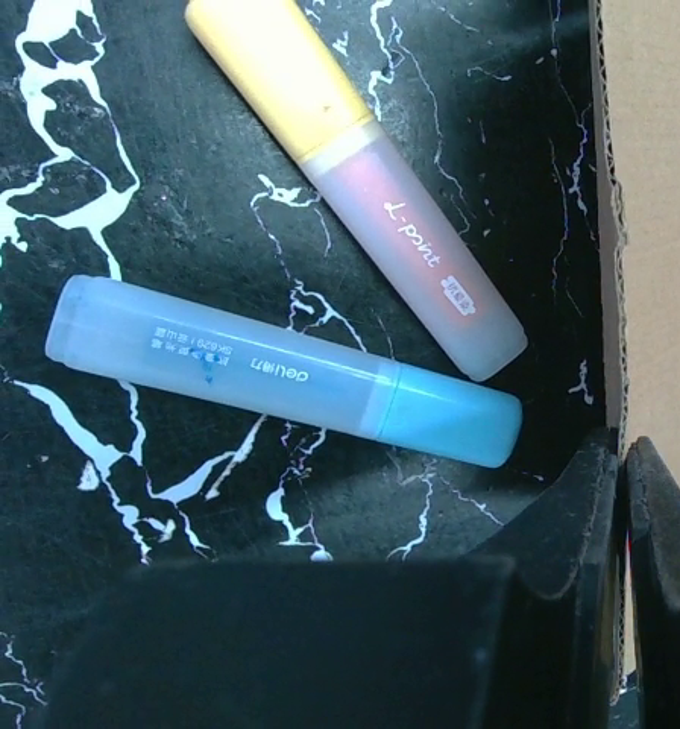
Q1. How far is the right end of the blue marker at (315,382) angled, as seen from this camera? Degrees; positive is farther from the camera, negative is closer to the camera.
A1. 3

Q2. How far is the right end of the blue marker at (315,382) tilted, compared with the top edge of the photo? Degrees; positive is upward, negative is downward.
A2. -14

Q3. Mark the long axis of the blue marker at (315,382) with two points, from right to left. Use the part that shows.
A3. (516,434) and (53,315)

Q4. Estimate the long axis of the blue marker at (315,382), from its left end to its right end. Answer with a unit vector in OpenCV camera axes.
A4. [0.96, 0.28, 0.06]

